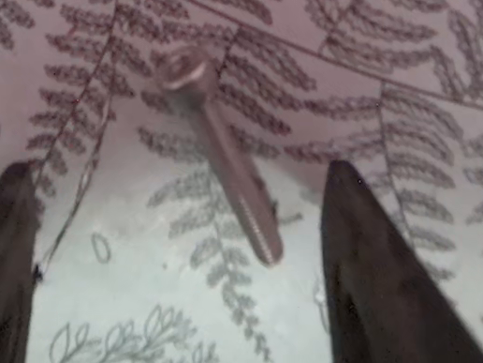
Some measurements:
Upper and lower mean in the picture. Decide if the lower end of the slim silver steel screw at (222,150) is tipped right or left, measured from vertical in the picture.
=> right
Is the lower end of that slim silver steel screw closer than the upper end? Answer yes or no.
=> no
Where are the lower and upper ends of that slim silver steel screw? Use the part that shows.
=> (279,261) and (172,52)
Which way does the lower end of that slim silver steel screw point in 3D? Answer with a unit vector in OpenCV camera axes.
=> x=0.41, y=0.68, z=0.60
